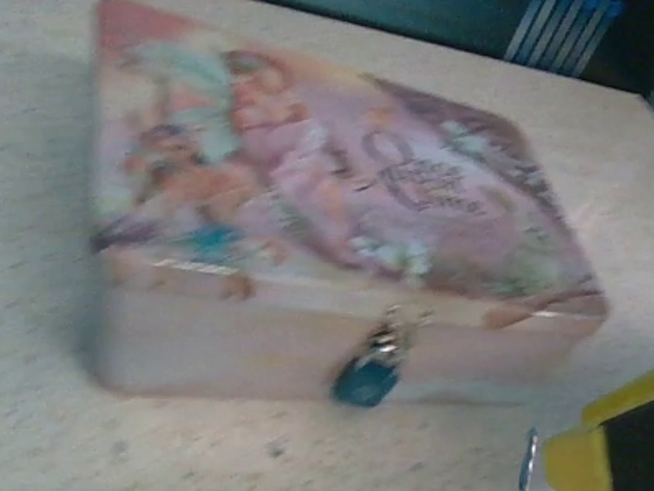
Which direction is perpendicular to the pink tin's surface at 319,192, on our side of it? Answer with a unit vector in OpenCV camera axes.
x=0.30, y=-0.71, z=-0.63
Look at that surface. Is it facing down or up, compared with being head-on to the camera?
up
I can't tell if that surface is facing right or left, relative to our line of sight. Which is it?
right
